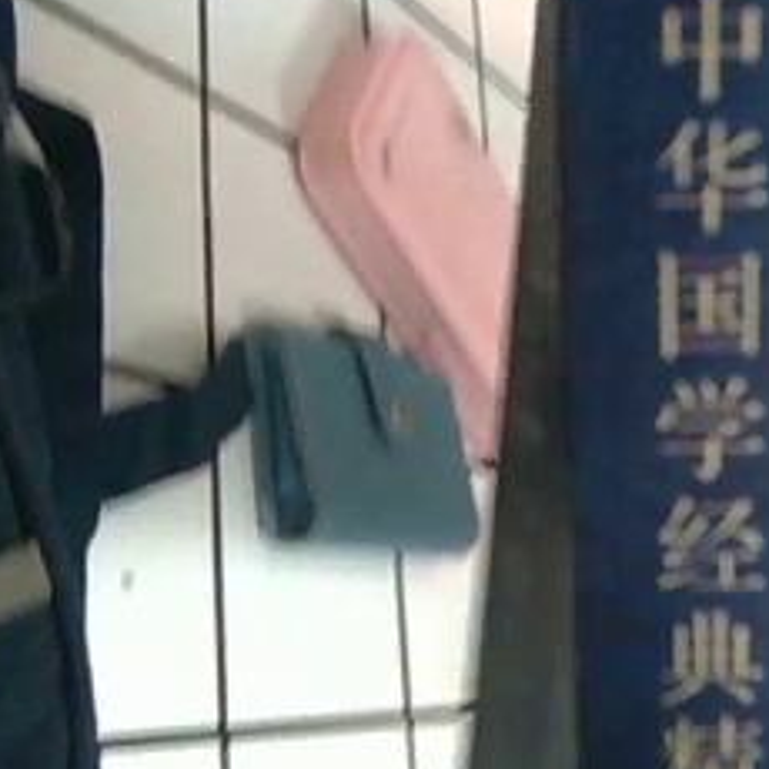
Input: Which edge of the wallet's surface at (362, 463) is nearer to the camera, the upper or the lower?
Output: the lower edge
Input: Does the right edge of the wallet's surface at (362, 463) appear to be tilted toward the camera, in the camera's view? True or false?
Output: false
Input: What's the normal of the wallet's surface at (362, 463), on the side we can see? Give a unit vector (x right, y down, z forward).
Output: x=0.81, y=-0.24, z=-0.54
